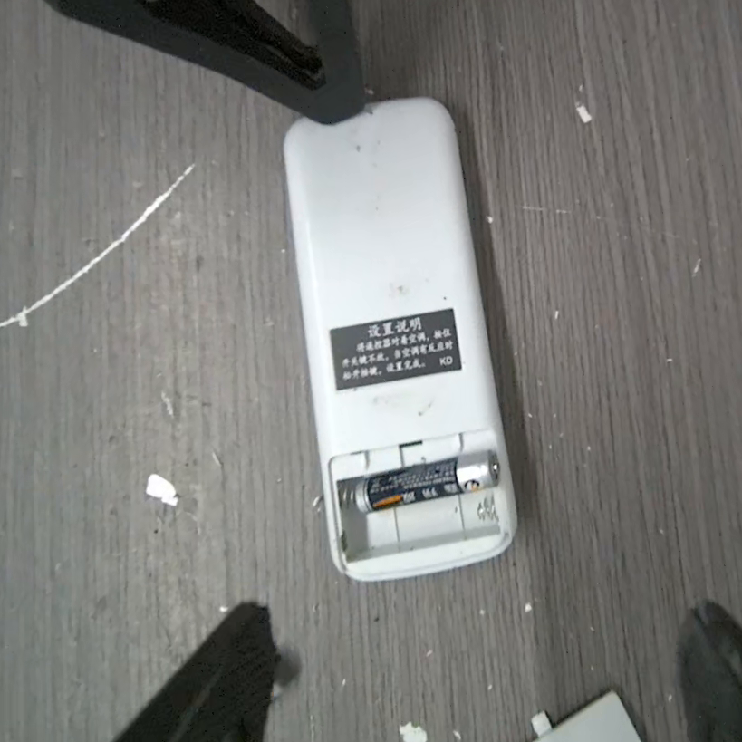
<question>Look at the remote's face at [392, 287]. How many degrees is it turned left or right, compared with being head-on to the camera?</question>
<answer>Left by 6°</answer>
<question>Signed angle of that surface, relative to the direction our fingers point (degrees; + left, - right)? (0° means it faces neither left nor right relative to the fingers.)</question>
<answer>-3</answer>
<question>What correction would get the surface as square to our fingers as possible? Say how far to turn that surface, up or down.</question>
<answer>Turn it down by 34°</answer>
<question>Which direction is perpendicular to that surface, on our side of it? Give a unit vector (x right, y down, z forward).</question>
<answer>(-0.13, -0.01, -0.99)</answer>
